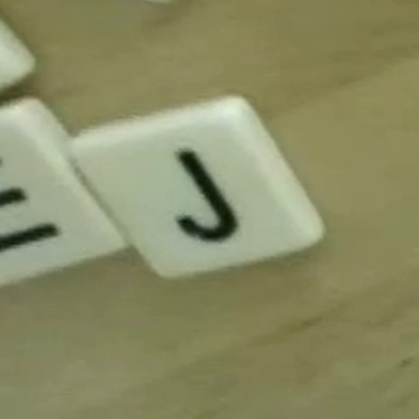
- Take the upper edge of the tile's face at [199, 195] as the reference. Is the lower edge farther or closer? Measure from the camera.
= Farther
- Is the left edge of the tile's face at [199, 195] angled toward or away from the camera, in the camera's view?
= Away
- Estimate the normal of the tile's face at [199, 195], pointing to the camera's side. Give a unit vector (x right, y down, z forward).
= (-0.37, 0.45, -0.81)
